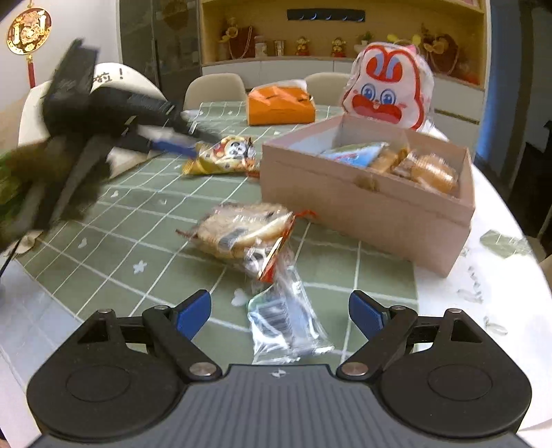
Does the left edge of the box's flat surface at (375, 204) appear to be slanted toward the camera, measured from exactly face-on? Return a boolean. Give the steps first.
Normal (right, down, forward): [-0.60, 0.43, -0.67]
Result: false

